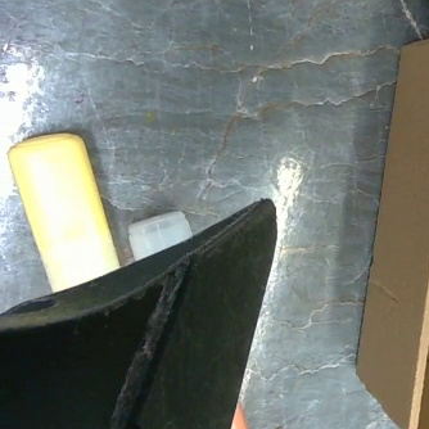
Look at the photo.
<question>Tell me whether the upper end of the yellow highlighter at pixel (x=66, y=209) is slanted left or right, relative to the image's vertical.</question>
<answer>Left</answer>
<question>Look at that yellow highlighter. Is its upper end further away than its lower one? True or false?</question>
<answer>False</answer>
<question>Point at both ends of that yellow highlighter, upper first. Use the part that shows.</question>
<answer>(x=45, y=135) and (x=86, y=281)</answer>
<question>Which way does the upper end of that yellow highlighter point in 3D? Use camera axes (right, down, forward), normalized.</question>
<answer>[-0.20, -0.92, -0.33]</answer>
